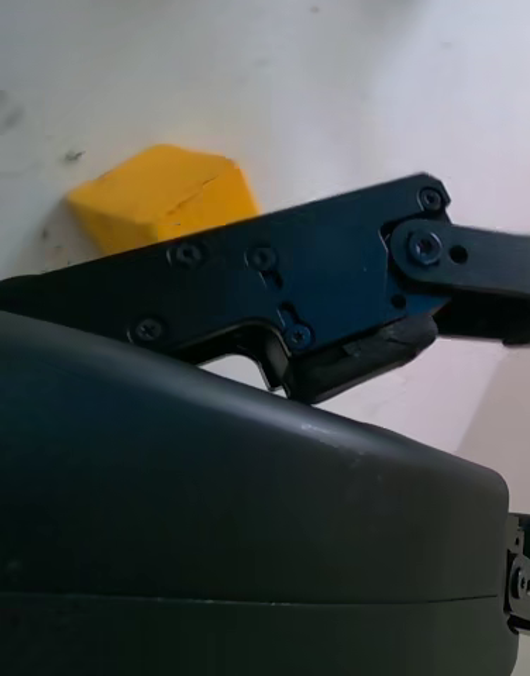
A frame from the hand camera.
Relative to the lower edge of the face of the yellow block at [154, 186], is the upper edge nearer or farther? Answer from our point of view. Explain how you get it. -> Normal (right, down, forward): (-0.31, -0.67, -0.68)
Result: farther
